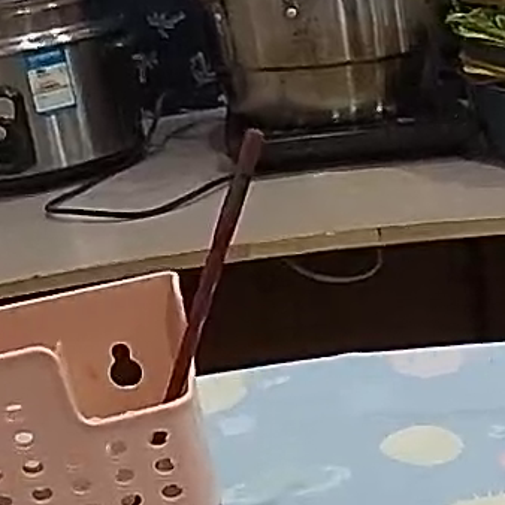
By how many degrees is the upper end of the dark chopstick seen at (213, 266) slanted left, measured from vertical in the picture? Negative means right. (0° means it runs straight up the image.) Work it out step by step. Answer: Ends: upper (256, 129); lower (170, 404)
Result: -17
